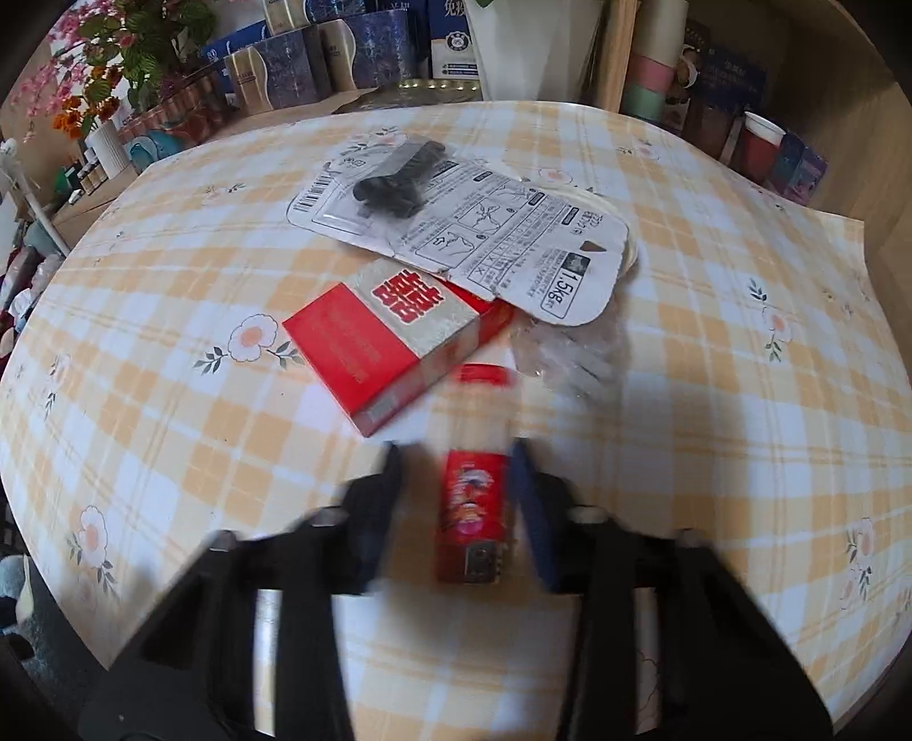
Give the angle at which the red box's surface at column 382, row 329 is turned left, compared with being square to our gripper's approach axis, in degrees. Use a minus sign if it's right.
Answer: 1
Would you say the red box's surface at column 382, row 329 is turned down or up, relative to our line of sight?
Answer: Up
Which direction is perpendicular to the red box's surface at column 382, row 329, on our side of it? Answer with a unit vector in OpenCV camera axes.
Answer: x=-0.01, y=-0.48, z=-0.88
